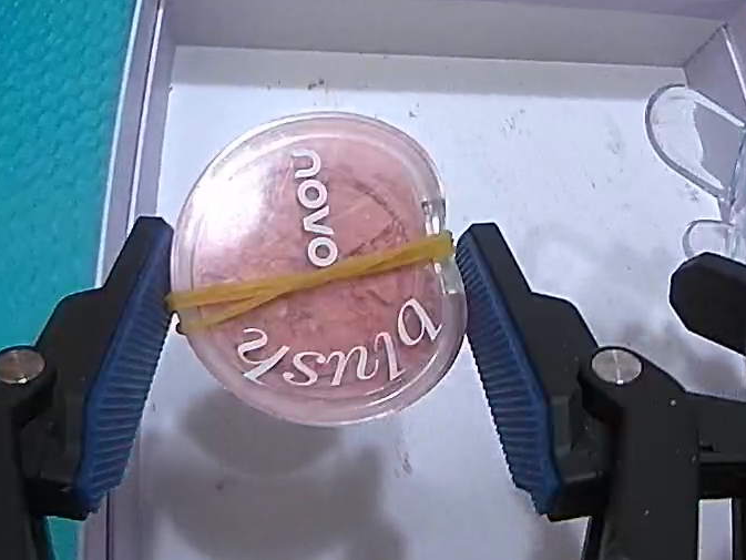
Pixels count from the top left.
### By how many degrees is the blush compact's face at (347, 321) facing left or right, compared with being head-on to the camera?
Right by 12 degrees.

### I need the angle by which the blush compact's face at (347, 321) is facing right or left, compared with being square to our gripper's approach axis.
Right by 11 degrees.

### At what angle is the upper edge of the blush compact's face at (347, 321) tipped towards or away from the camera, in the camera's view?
Away by 5 degrees.

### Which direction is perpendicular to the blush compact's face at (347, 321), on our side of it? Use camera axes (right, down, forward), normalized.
(0.25, -0.14, -0.96)

